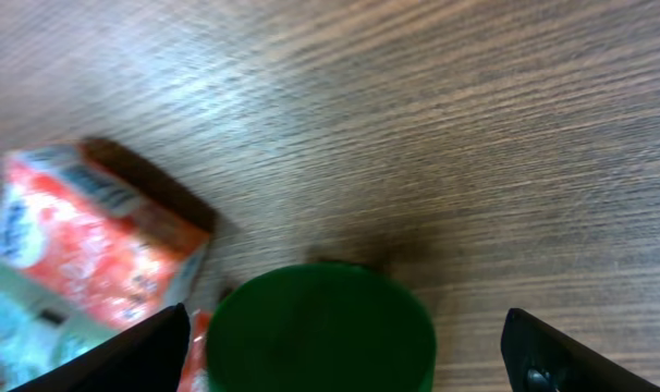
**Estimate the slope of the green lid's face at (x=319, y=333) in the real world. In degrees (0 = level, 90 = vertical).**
88 degrees.

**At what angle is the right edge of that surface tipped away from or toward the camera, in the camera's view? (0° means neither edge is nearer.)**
0 degrees.

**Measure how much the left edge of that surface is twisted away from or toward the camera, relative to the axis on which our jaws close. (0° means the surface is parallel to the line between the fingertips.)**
Toward the camera by 2 degrees.

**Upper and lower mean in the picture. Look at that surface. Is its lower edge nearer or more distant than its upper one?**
Nearer.

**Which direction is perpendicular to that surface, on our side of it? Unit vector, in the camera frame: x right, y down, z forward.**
[0.02, -0.92, -0.39]

